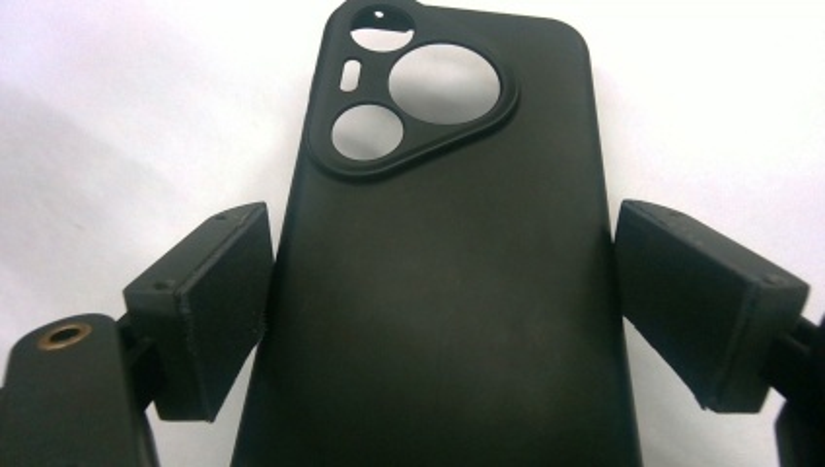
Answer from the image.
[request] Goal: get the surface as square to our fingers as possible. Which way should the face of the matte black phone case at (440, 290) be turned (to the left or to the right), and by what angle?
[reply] 0 deg
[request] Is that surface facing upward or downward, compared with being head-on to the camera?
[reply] Up
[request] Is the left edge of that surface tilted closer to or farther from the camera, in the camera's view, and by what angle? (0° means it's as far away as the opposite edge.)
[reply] 4 deg closer
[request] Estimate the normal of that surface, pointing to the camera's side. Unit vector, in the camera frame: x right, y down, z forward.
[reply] [0.01, -0.36, -0.93]
